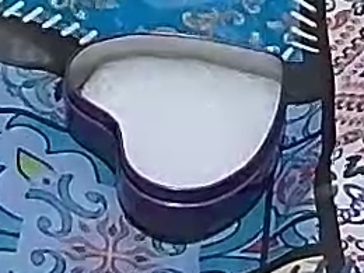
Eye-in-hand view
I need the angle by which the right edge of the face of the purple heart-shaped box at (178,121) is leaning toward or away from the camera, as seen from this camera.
Toward the camera by 4 degrees

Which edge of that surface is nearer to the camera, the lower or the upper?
The lower edge

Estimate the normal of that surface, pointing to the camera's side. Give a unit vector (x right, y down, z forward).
[-0.06, -0.62, -0.78]

